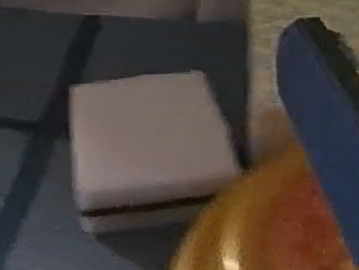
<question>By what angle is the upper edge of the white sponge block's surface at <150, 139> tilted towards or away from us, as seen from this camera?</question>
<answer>away by 42 degrees</answer>
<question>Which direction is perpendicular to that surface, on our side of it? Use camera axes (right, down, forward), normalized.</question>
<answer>(-0.02, -0.67, -0.74)</answer>
